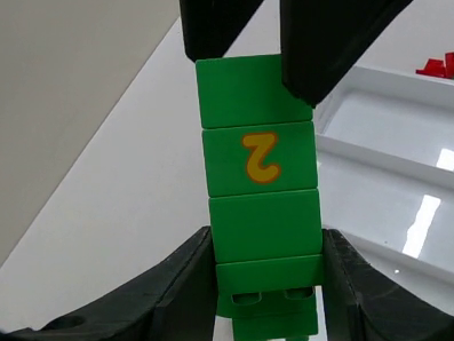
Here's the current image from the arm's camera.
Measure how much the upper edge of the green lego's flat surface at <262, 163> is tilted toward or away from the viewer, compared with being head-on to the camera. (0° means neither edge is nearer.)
Toward the viewer by 2 degrees
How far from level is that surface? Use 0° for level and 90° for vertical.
42 degrees
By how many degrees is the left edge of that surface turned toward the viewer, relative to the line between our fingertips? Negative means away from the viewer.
3
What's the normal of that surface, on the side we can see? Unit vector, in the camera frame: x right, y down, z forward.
x=-0.09, y=0.06, z=-0.99
